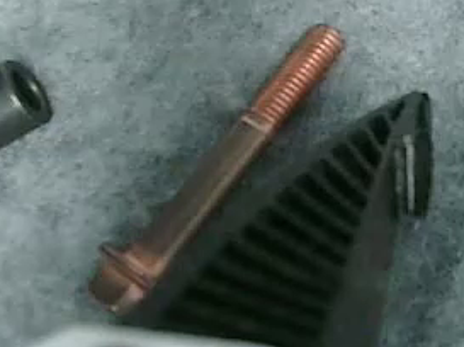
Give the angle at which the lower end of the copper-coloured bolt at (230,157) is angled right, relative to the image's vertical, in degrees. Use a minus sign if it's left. -39
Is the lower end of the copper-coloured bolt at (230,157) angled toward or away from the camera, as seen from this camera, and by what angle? 3 degrees toward
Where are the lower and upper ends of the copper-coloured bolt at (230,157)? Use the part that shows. (108,307) and (335,30)
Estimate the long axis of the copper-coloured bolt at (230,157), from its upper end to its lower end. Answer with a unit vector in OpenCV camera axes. [-0.61, 0.79, -0.03]
